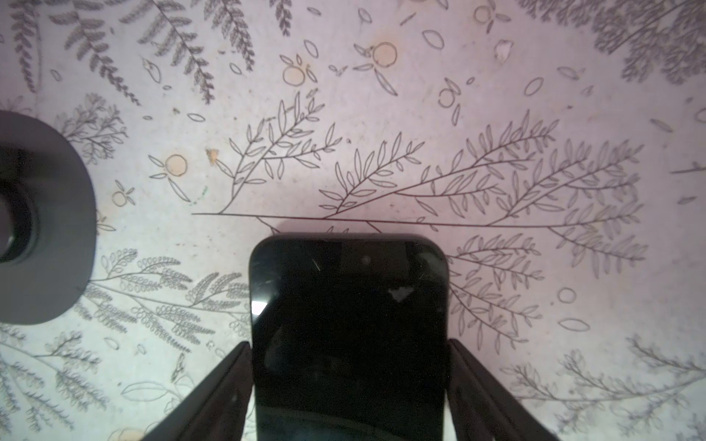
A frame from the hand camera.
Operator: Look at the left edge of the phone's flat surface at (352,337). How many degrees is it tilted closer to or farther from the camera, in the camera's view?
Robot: 3 deg farther
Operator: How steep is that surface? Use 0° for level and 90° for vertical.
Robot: 1 deg
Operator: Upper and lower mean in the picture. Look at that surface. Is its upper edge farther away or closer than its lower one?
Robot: closer
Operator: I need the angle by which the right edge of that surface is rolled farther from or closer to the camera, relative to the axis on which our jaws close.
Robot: 4 deg closer
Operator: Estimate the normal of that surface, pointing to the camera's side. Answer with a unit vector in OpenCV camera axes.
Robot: [-0.04, 0.13, -0.99]
